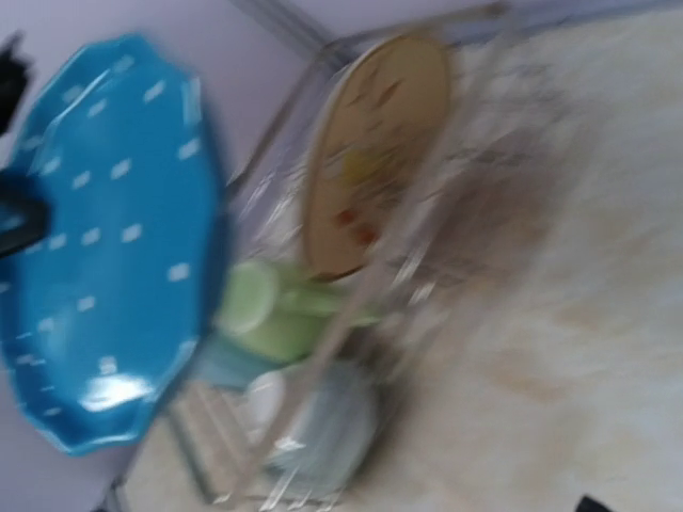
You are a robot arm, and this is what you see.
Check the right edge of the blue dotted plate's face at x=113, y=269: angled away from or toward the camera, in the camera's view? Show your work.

Normal (right, down, forward): [-0.54, -0.09, -0.83]
Result: toward the camera

